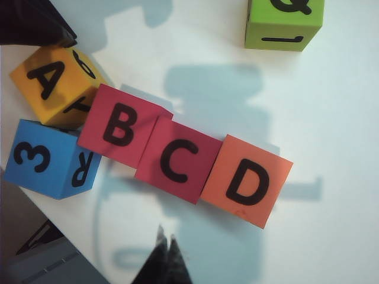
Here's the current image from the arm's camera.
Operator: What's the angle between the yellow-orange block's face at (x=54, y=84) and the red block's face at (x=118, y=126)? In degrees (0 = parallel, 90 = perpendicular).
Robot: 0 deg
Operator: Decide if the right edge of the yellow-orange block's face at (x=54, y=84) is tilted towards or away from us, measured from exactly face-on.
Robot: towards
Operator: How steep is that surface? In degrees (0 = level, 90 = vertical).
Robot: 1 deg
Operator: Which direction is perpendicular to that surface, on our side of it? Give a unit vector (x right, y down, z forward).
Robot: [-0.11, -0.01, -0.99]
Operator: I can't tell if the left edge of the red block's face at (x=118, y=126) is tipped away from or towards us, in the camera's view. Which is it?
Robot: away
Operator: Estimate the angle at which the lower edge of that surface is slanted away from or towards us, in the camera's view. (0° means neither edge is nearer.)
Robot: 4 deg towards
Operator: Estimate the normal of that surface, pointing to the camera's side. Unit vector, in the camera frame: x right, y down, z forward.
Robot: [-0.11, -0.01, -0.99]
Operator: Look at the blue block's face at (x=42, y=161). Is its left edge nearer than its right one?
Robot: no
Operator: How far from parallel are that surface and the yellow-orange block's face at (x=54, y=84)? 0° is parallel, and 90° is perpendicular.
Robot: 2 deg
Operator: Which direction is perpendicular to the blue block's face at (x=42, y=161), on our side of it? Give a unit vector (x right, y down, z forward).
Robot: [-0.13, -0.04, -0.99]
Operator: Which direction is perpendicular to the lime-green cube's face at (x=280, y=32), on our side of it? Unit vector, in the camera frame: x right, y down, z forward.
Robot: [-0.10, 0.99, -0.01]
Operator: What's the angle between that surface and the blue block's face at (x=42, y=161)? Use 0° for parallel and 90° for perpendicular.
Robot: 89 deg
